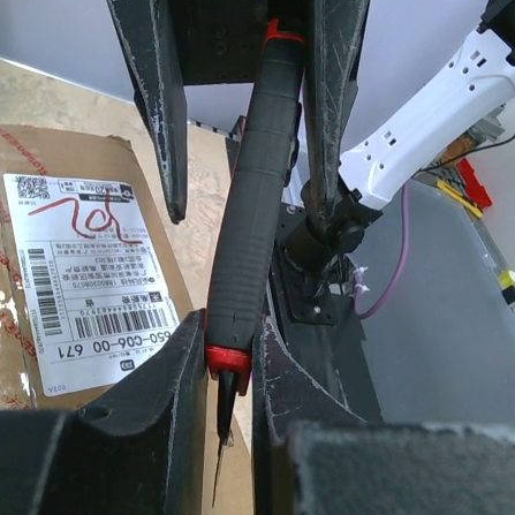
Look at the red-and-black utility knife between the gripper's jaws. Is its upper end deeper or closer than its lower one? deeper
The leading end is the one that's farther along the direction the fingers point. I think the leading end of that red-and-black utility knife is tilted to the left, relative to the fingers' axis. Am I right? no
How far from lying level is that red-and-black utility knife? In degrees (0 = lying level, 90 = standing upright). 24°
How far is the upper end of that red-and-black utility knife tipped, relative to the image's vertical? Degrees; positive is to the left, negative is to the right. -10
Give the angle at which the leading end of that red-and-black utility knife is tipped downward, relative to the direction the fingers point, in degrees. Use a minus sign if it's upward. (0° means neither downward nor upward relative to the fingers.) -22
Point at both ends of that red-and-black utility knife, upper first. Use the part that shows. (286, 21) and (212, 443)
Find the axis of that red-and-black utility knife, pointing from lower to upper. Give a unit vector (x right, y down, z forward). x=0.16, y=-0.93, z=0.33
